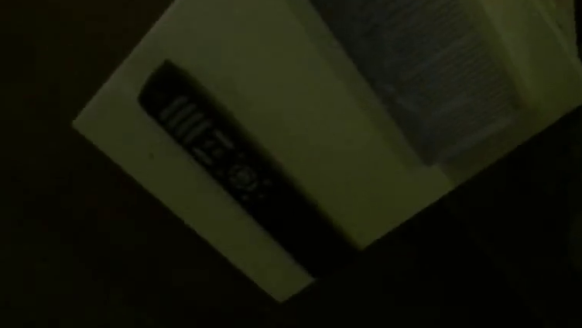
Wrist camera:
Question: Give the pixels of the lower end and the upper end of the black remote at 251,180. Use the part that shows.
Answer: 338,270 and 148,75

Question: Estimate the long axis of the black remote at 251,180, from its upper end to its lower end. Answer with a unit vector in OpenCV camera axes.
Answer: (0.65, 0.74, 0.17)

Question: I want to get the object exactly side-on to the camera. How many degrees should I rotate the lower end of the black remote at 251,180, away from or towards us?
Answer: turn it 9° towards us

